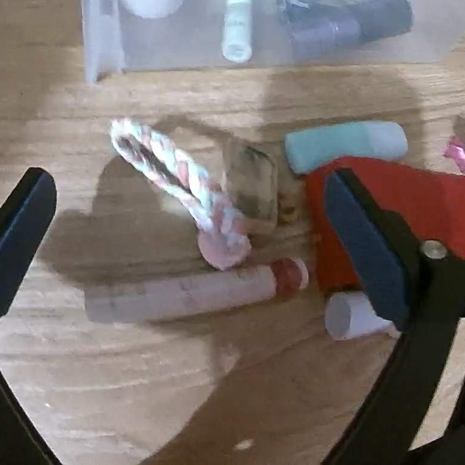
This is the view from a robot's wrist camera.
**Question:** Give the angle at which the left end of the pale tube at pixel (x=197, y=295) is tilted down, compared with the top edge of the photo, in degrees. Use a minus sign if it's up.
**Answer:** 9

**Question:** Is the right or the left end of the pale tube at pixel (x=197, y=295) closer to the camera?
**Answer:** Left.

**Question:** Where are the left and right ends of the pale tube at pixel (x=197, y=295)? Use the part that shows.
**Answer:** (x=84, y=305) and (x=308, y=271)

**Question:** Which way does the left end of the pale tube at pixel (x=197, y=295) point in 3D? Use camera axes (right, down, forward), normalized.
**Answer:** [-0.95, 0.14, -0.29]

